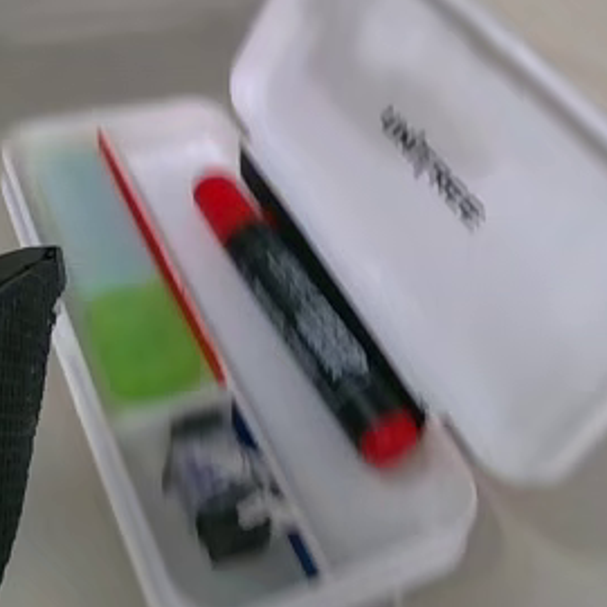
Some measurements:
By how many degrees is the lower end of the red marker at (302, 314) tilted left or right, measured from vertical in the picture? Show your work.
Ends: lower (403, 456); upper (204, 178)
Result: right by 36 degrees
